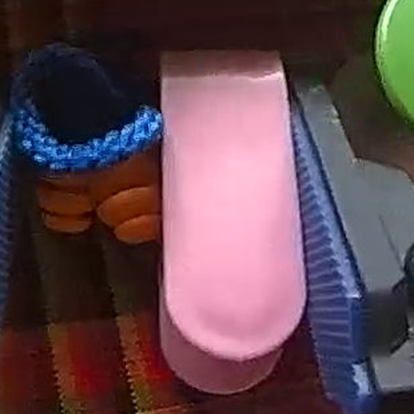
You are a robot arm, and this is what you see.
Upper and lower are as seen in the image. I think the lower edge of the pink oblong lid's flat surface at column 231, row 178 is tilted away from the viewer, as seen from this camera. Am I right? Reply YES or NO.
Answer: NO
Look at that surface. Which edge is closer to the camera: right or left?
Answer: the left edge
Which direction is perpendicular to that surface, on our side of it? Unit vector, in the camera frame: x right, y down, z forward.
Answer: (0.11, -0.38, -0.92)
